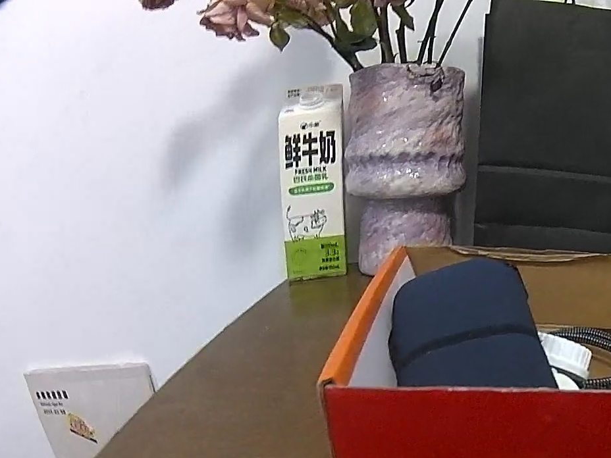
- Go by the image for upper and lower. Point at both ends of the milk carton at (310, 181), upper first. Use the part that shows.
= (309, 86) and (315, 277)
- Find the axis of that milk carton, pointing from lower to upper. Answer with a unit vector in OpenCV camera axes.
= (-0.10, -0.99, -0.12)
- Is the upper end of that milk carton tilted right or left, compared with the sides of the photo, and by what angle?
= 2° left.
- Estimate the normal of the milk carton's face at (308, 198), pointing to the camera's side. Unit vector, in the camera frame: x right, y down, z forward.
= (-0.13, 0.14, -0.98)
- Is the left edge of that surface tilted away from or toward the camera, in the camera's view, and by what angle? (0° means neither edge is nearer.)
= 7° away.
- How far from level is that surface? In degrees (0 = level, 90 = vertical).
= 89°.
